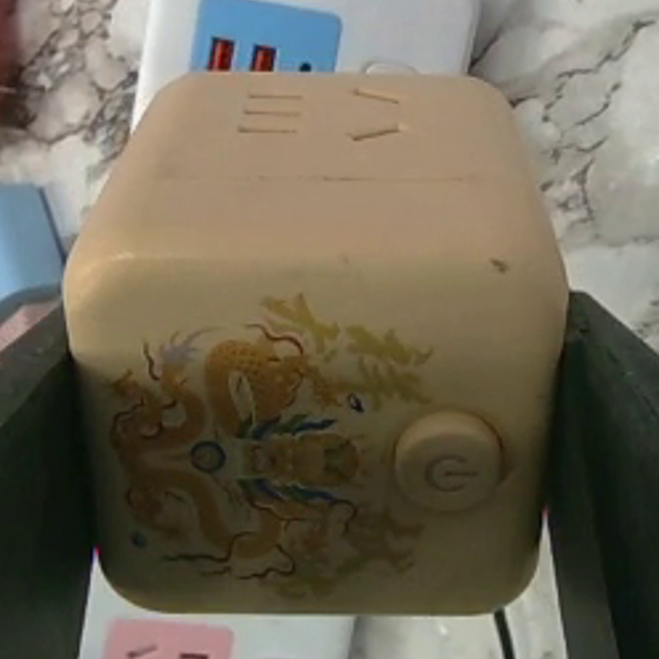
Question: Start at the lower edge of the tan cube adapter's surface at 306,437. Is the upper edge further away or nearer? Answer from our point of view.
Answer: nearer

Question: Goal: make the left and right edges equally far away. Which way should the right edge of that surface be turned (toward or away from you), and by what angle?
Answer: turn it away from me by 4°

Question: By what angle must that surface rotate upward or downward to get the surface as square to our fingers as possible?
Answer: turn it down by 28°

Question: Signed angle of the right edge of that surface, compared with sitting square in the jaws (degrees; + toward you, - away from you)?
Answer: -1

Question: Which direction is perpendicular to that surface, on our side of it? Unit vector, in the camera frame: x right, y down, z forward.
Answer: x=-0.04, y=0.50, z=-0.87

